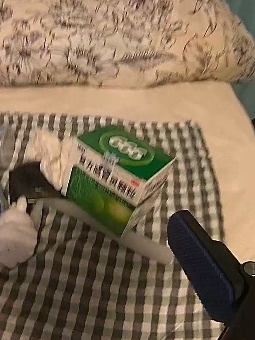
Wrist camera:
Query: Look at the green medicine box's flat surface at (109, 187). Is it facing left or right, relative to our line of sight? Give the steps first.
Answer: Normal (right, down, forward): x=-0.51, y=0.35, z=-0.79
Result: Left.
